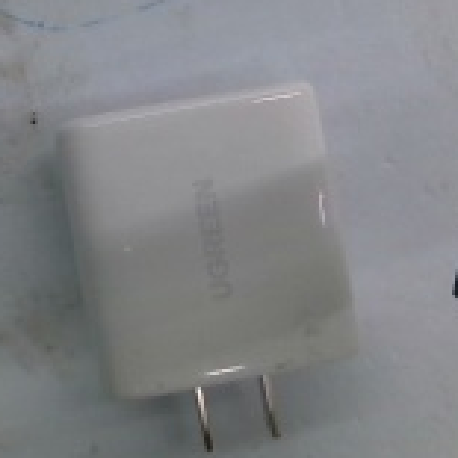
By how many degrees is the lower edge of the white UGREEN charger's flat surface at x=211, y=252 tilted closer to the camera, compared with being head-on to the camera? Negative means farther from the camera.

-5

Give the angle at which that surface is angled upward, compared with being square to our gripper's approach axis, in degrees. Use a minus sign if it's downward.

19

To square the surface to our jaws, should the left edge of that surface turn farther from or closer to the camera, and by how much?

0°

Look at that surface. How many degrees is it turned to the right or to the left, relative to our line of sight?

right by 7°

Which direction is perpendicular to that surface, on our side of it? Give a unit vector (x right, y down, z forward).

[0.15, 0.04, -0.99]

